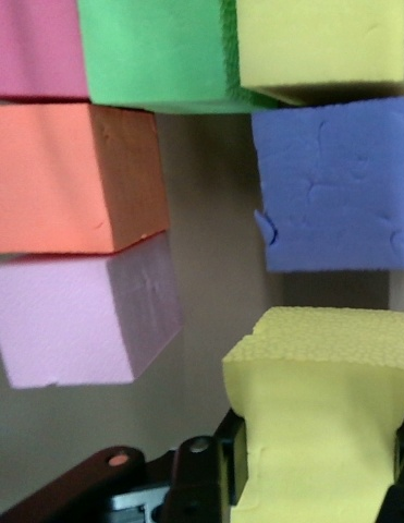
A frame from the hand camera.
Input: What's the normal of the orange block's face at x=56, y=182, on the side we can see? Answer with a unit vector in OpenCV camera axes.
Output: (-0.33, 0.23, -0.91)
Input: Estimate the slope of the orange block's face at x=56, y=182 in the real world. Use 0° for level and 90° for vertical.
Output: 10°.
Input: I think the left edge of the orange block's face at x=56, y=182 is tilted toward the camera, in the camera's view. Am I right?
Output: Nope.
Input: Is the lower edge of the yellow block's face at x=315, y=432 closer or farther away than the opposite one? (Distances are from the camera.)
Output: Farther away.
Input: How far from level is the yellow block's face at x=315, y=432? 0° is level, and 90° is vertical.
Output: 9°.
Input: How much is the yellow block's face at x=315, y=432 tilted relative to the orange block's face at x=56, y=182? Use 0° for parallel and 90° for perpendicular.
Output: 7°.
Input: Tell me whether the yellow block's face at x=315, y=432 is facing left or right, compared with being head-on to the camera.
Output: Left.
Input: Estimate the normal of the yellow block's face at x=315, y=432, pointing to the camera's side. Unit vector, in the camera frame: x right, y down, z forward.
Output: (-0.40, 0.12, -0.91)
